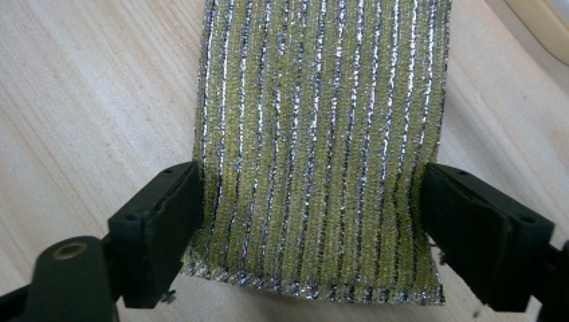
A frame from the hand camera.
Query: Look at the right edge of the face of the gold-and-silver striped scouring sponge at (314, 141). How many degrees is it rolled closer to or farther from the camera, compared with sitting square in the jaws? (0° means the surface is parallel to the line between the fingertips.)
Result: 3 deg closer
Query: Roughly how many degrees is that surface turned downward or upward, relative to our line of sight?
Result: 6 deg up
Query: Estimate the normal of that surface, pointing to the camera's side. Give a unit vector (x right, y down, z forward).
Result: (-0.04, -0.04, -1.00)
